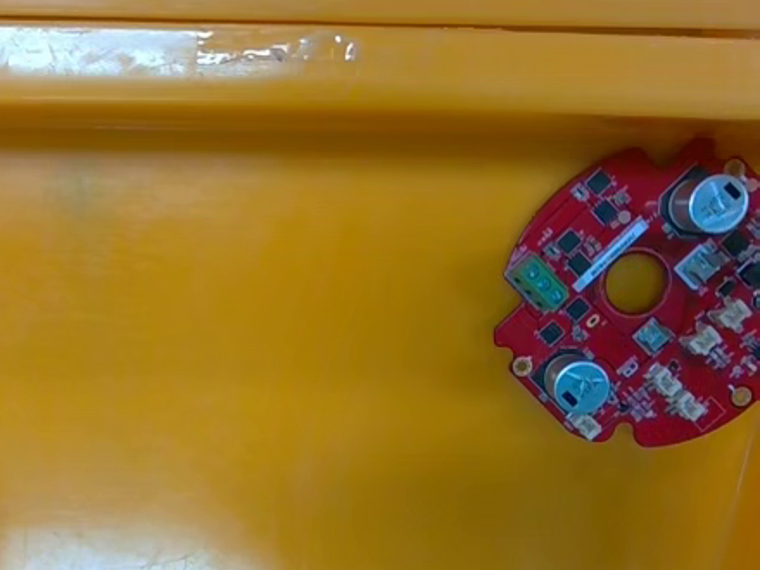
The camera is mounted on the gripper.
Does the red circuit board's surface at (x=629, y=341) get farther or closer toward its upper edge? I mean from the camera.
Closer

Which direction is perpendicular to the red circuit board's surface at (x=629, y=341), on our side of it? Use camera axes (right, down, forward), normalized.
[-0.02, 0.08, -1.00]

